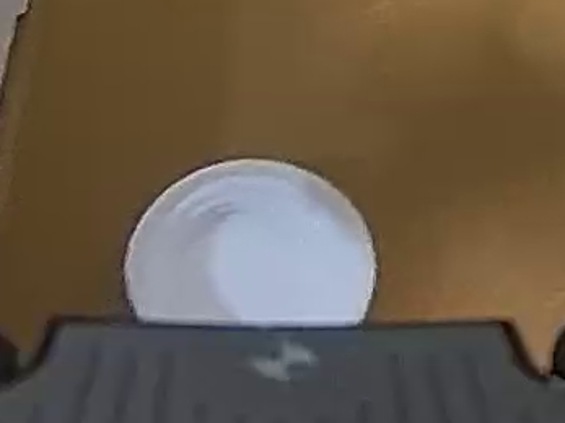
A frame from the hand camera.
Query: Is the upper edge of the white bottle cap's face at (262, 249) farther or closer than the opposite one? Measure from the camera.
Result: Farther.
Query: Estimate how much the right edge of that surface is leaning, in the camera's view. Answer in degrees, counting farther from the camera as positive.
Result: -3
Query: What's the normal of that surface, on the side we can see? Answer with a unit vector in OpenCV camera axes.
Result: [-0.03, -0.52, -0.85]
